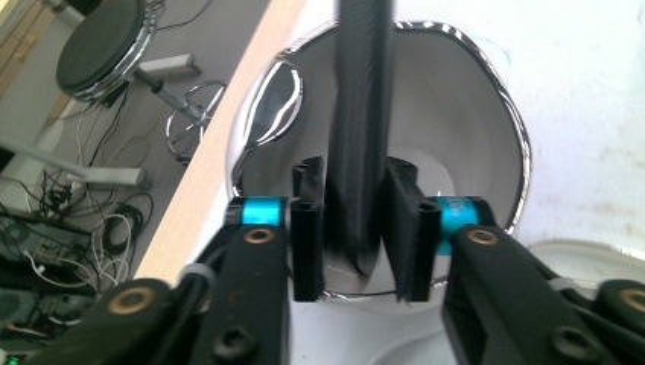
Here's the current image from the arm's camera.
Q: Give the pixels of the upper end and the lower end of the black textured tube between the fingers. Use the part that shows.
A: (374,0) and (345,268)
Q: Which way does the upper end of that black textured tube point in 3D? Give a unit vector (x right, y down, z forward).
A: (0.09, -0.99, -0.11)
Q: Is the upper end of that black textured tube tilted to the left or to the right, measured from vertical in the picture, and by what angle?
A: 6 degrees right
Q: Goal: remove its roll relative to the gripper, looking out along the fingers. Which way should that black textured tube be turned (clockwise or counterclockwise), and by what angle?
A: turn it 5 degrees CCW
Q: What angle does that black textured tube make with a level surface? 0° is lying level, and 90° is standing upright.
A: 26 degrees
